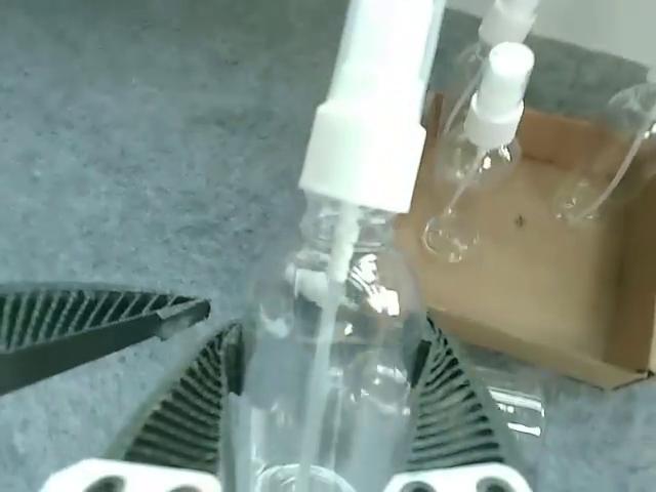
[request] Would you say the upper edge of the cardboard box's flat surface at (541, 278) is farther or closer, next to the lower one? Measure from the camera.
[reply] farther
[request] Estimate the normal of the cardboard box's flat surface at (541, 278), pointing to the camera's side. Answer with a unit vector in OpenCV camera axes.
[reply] x=-0.06, y=-0.49, z=-0.87
